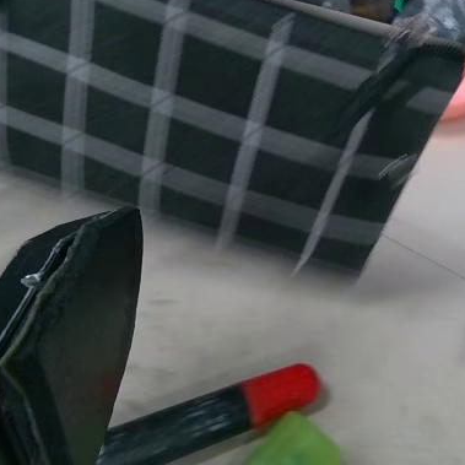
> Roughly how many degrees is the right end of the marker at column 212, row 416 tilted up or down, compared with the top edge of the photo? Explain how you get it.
Ends: right column 319, row 380; left column 96, row 454
Result: up by 18 degrees
